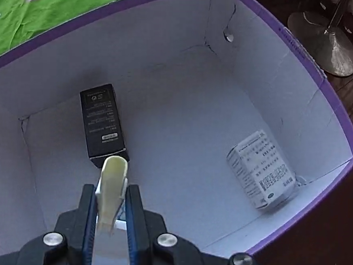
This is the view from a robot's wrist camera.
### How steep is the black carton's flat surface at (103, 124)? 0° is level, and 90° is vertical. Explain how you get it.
Normal (right, down, forward): [0.04, -0.40, -0.91]
Up: [0.04, -0.41, -0.91]
Result: 0 deg.

